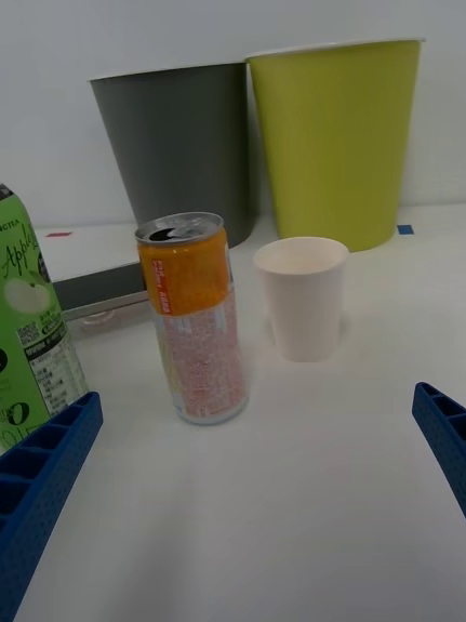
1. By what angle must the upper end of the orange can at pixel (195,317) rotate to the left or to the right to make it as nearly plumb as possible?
Turn it 2° left
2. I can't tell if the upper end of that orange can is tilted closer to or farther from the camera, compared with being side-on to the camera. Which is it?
Closer
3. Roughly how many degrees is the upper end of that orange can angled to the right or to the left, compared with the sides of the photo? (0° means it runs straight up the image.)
9° left
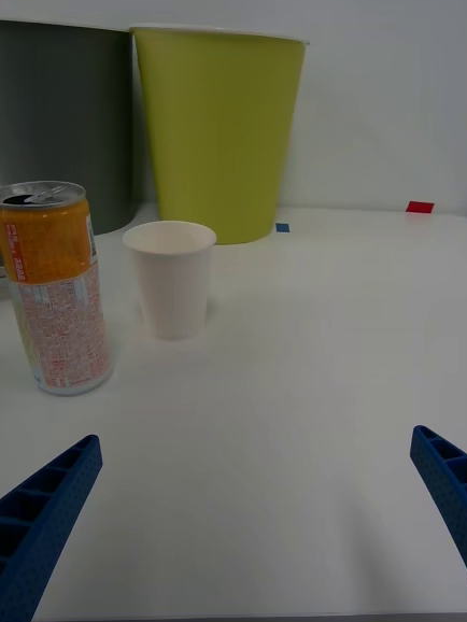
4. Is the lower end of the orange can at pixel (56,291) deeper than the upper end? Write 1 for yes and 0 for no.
1
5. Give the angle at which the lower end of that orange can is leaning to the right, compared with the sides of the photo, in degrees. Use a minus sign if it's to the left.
9
